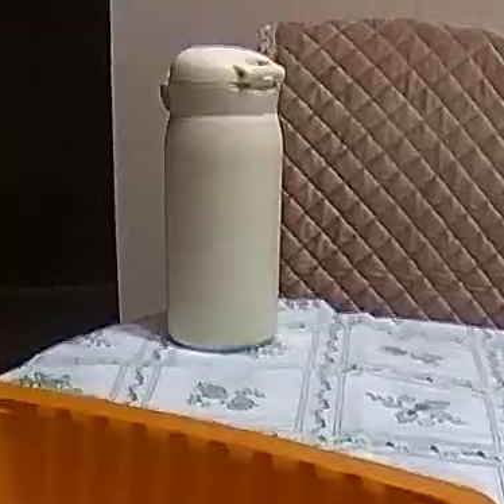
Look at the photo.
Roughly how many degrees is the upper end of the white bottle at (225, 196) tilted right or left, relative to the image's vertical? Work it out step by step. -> Ends: upper (230, 46); lower (220, 349)
Result: right by 2°
